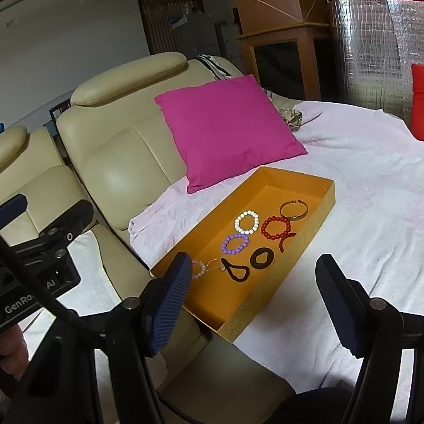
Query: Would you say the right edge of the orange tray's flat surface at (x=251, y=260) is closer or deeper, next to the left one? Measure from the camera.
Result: closer
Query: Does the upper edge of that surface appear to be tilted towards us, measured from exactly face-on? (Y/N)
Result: N
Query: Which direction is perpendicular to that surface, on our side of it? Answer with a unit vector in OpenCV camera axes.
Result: x=-0.34, y=-0.73, z=-0.59
